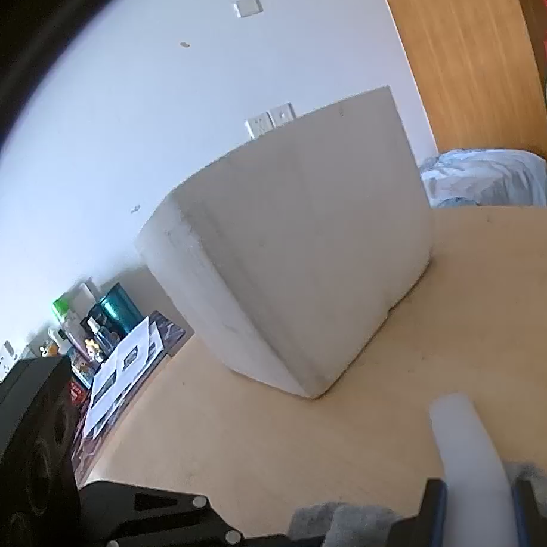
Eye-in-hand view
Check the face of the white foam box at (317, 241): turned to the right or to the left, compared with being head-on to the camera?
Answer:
right
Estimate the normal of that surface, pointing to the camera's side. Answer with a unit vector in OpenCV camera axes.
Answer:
x=0.49, y=-0.02, z=-0.87
